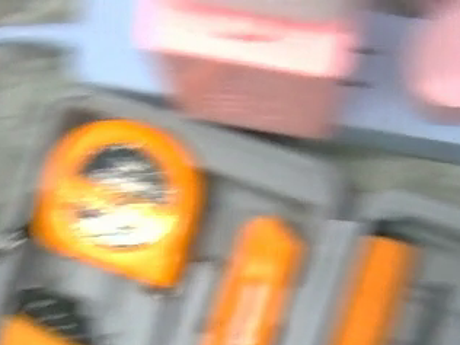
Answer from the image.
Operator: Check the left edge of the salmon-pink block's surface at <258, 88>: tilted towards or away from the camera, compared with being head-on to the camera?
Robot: away from the camera
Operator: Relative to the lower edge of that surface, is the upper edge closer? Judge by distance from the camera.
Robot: yes
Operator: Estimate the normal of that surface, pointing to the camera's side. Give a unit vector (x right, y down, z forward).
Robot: [-0.17, 0.96, -0.23]
